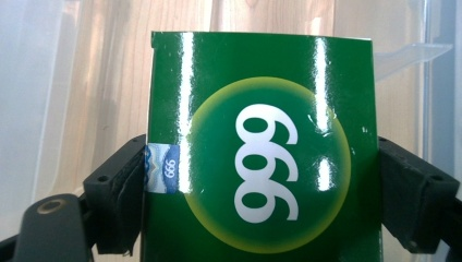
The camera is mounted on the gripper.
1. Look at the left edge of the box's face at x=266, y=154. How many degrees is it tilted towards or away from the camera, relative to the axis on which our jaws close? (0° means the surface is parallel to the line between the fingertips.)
0°
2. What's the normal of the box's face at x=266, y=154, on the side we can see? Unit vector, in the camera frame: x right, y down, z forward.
(0.00, -0.09, -1.00)
